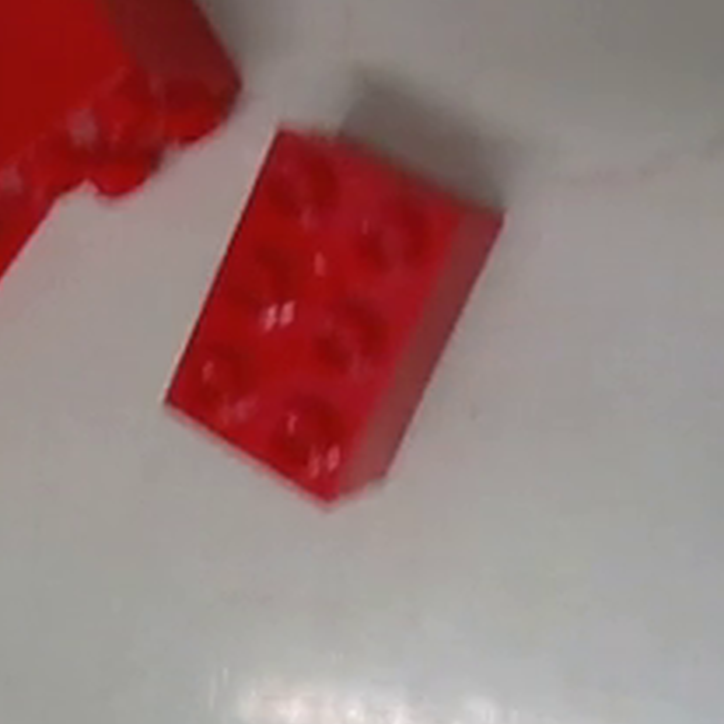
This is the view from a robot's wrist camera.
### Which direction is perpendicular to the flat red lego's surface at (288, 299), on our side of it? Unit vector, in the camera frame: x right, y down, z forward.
[-0.44, 0.10, -0.89]

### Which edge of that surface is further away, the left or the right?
Left.

